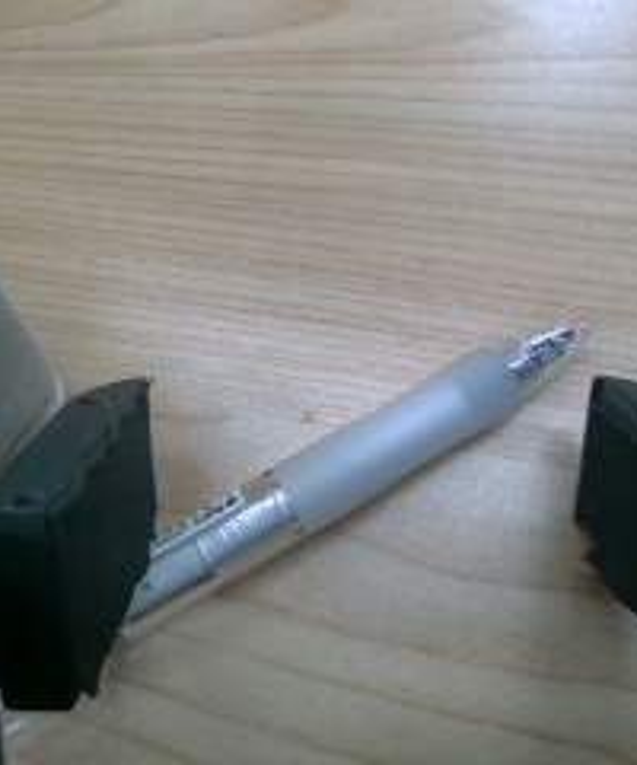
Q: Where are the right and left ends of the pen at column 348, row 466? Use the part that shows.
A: column 586, row 324 and column 108, row 609
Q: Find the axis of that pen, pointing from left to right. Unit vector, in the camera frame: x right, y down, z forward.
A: x=0.86, y=-0.50, z=0.11
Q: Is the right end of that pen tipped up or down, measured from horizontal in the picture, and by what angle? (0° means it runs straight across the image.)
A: 31 degrees up
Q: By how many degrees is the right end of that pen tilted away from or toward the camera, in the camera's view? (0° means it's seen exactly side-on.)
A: 6 degrees away
